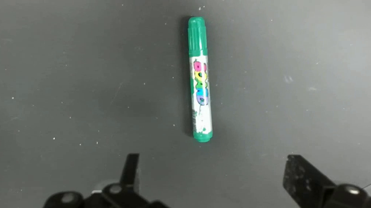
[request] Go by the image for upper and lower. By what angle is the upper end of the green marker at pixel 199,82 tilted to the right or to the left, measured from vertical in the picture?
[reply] Left by 4°.
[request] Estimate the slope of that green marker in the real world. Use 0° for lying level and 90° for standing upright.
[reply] 2°.
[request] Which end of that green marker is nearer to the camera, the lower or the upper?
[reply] Upper.
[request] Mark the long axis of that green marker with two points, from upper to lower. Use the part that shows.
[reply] 195,16 and 203,142
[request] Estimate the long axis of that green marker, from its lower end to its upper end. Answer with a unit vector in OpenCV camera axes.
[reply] x=-0.09, y=-0.97, z=-0.24
